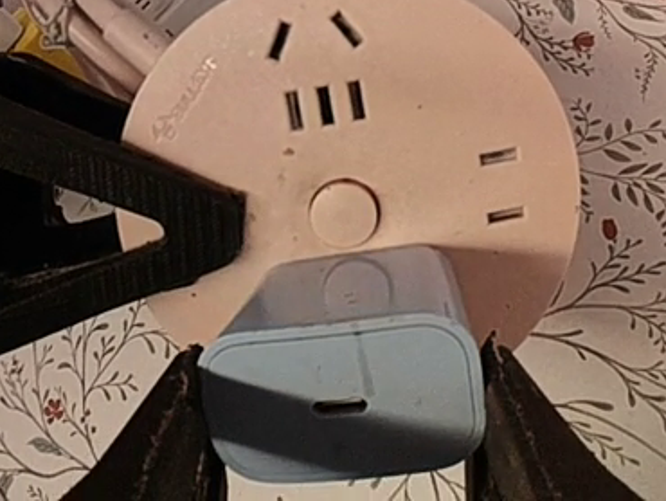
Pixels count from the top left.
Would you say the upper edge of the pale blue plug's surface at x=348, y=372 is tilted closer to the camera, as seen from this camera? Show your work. Normal (right, down, forward): x=-0.10, y=0.11, z=-0.99
Result: Yes.
